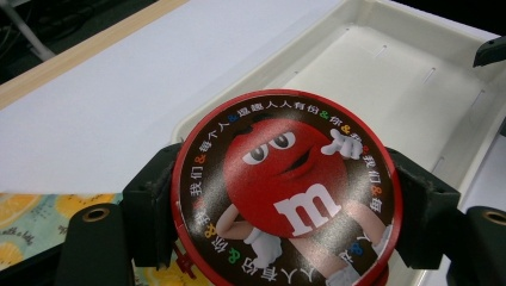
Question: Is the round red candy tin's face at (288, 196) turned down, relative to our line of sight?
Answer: No.

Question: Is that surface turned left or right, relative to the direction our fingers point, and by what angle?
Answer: Right by 3°.

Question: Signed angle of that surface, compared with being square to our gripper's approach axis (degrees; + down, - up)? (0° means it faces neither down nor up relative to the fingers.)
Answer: -42

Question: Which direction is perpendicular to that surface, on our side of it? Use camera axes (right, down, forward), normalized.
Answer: [0.04, -0.42, -0.91]

